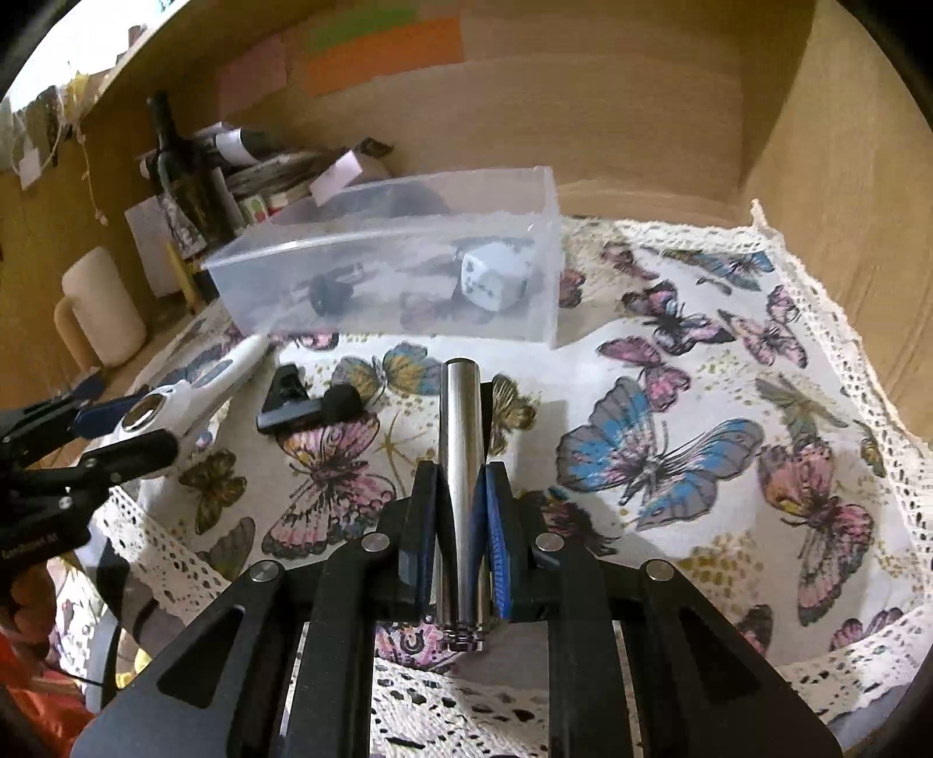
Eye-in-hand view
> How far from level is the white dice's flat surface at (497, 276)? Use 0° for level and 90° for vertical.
89°
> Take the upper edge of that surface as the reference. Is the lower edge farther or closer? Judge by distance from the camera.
Farther
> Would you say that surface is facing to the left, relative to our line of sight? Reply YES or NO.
YES
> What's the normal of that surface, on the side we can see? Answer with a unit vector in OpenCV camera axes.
(-0.22, 0.71, -0.67)
